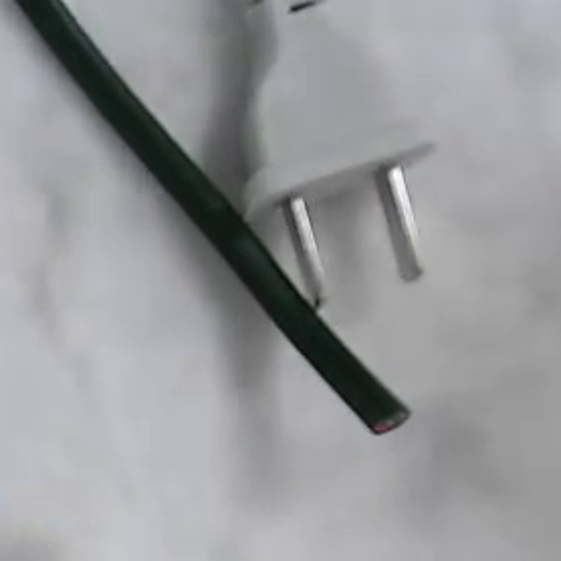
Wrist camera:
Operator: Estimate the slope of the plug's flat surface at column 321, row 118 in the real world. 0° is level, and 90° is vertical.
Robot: 11 degrees
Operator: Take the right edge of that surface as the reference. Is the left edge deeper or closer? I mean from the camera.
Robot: closer
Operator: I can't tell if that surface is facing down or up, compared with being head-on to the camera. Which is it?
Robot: up
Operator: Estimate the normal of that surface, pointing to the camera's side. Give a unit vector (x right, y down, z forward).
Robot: (0.22, -0.26, -0.94)
